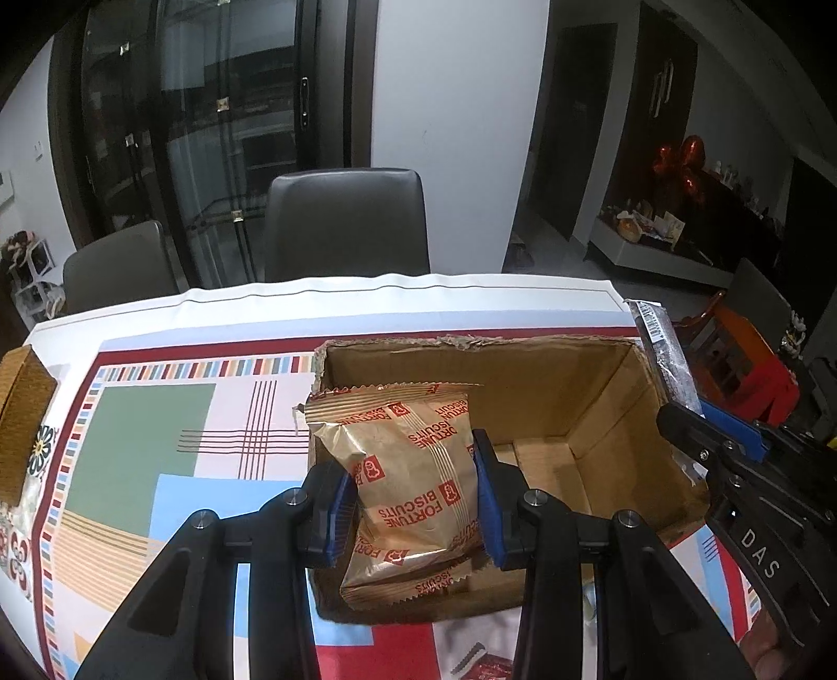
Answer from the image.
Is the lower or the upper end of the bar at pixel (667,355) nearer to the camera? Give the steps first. Ends: upper (638,294); lower (689,419)
Axis, lower to upper (right, down, forward): (-0.20, -0.88, 0.44)
Result: Lower
